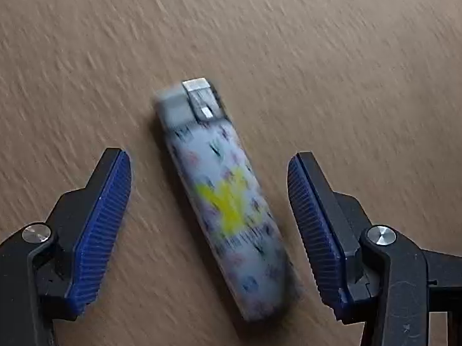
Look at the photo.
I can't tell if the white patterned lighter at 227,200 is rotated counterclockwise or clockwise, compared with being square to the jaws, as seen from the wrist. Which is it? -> counterclockwise
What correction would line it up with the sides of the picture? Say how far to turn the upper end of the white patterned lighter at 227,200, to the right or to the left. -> turn it to the right by 22 deg
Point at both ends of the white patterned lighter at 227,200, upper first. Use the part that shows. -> 181,82 and 274,314
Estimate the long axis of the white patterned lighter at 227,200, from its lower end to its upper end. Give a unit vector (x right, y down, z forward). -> x=-0.37, y=-0.93, z=0.03
